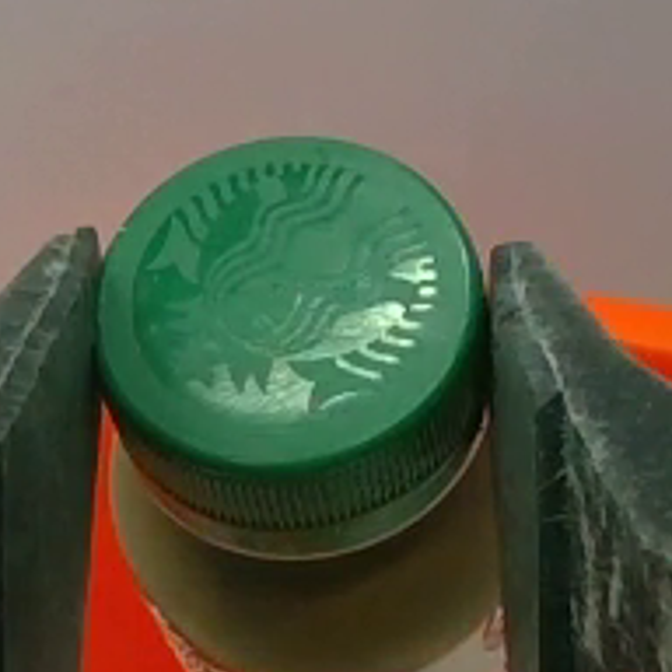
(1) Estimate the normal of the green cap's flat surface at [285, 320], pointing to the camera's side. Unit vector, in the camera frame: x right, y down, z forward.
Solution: x=-0.08, y=-0.51, z=-0.85
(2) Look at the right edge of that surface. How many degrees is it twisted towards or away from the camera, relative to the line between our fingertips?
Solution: Towards the camera by 2 degrees
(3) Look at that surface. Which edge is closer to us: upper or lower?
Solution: The lower edge
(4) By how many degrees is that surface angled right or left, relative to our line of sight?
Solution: Left by 7 degrees
